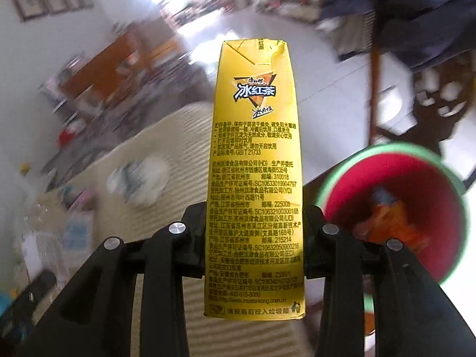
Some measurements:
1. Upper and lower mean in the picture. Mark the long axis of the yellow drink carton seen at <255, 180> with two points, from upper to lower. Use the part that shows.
<257, 38> and <252, 321>
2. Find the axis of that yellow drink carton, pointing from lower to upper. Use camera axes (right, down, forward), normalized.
x=0.04, y=-0.99, z=0.14
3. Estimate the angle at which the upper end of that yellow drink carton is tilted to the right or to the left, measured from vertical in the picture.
1° to the right
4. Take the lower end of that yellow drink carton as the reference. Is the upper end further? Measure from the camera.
yes
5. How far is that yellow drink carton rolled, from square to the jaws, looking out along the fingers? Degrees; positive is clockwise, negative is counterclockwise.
1
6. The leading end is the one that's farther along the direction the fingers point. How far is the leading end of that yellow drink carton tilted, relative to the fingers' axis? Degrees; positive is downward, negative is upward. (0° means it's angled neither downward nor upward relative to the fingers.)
-55
